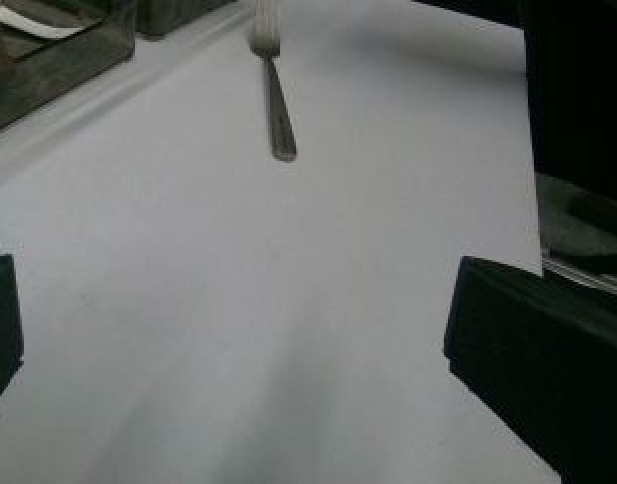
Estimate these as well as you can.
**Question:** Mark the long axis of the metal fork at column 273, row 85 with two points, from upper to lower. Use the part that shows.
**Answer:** column 258, row 1 and column 286, row 161

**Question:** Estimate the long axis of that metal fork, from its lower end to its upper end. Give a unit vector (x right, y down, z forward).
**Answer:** [-0.13, -0.72, 0.68]

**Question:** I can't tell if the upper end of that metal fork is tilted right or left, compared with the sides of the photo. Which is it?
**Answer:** left

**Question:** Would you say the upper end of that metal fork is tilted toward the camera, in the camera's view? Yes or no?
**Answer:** no

